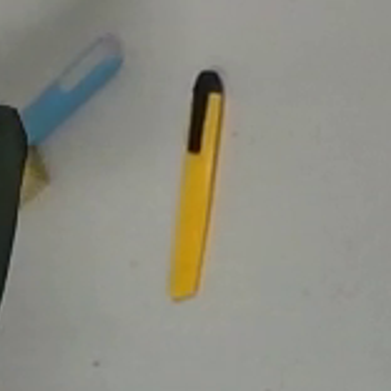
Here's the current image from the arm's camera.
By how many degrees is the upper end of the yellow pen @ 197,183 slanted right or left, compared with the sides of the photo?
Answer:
right by 7°
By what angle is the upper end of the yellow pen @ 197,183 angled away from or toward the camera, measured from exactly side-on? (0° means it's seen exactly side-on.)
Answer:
away by 1°
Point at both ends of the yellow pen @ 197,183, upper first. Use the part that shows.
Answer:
212,71 and 183,300
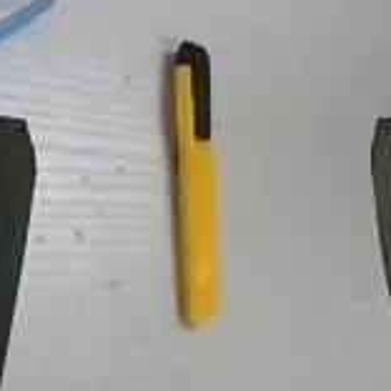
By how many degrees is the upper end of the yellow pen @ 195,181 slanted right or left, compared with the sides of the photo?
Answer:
left by 3°
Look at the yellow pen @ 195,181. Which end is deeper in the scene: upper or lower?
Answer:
upper
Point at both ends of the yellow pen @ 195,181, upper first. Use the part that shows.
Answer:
188,43 and 202,324
